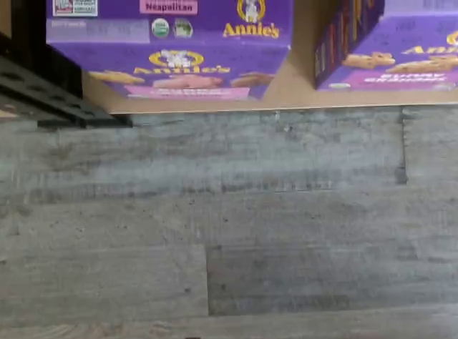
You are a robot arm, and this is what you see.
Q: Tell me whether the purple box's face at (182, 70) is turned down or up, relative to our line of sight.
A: Down
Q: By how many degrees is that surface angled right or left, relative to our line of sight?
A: 2 degrees left
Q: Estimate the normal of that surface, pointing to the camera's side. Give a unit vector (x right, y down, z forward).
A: [0.00, 1.00, -0.03]
